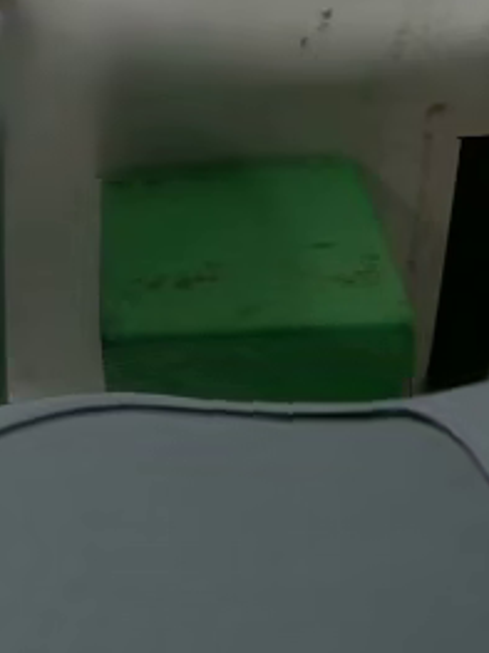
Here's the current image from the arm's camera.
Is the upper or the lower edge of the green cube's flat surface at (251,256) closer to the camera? The lower edge
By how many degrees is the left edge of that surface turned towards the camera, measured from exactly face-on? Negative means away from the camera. 2
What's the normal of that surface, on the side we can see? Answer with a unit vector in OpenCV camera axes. x=0.03, y=-0.73, z=-0.69
